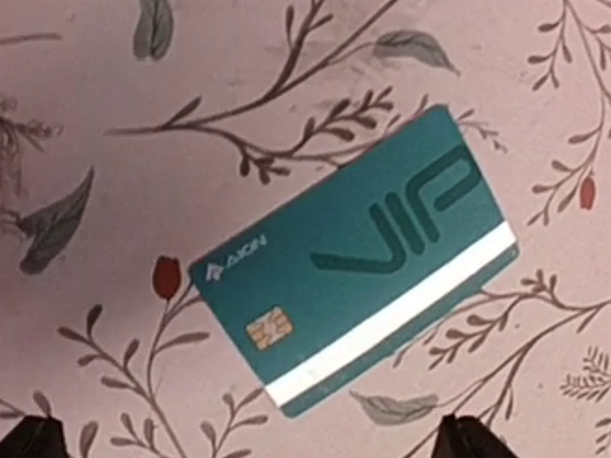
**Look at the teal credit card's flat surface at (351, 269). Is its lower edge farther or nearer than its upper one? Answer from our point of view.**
farther

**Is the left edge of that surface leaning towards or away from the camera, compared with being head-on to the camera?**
towards

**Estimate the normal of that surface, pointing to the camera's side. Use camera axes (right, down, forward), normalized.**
x=0.25, y=0.14, z=-0.96

